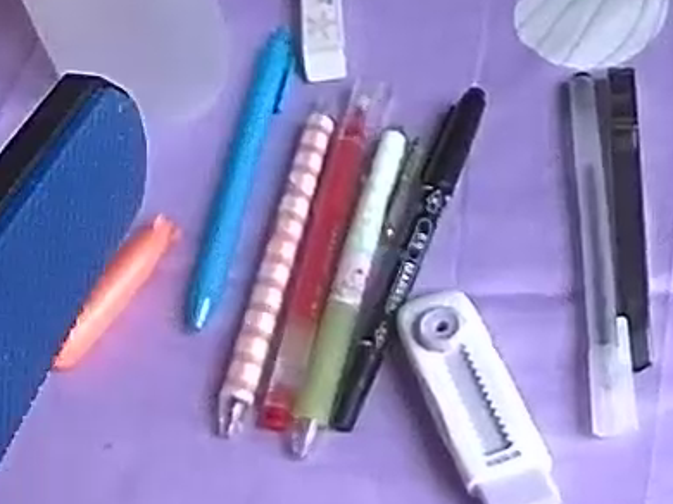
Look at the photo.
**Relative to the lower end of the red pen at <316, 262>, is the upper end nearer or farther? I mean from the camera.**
farther

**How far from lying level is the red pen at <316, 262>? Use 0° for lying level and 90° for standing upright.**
2°

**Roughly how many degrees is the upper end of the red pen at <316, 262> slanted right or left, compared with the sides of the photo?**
right by 15°

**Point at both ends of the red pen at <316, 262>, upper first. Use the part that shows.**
<364, 91> and <272, 431>

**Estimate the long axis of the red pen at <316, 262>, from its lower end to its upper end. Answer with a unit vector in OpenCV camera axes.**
(0.23, -0.84, 0.49)

